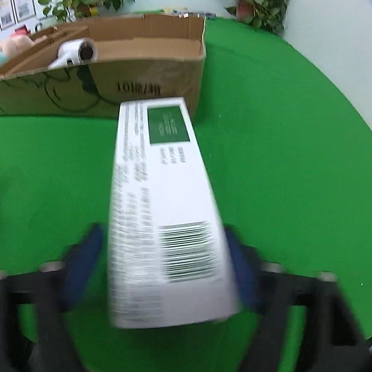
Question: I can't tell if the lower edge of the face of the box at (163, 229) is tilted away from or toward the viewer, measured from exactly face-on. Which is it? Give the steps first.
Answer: Normal (right, down, forward): (0.06, -0.54, -0.84)
Result: Toward.

